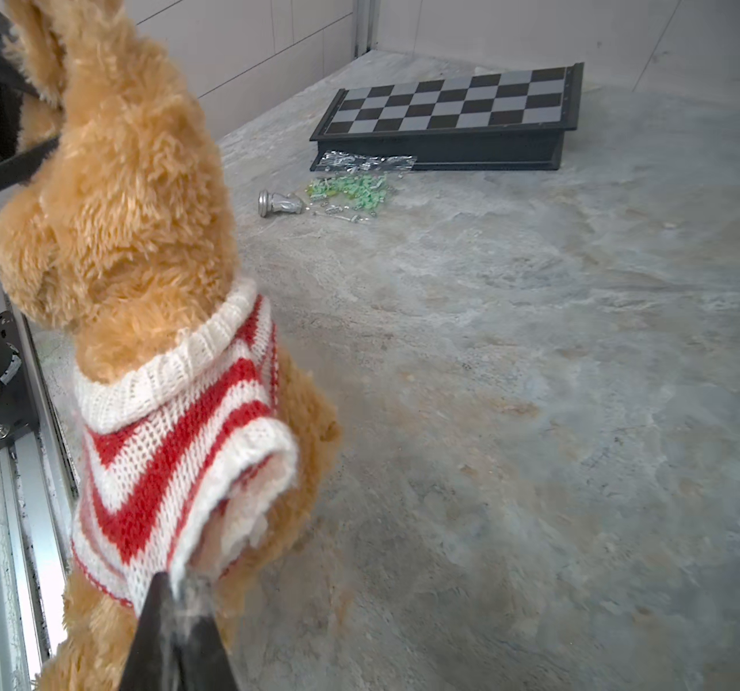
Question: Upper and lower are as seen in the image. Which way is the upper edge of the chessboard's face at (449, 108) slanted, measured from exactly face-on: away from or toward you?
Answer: away from me

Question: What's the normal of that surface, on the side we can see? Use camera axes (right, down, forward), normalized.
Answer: x=0.08, y=-0.63, z=-0.77

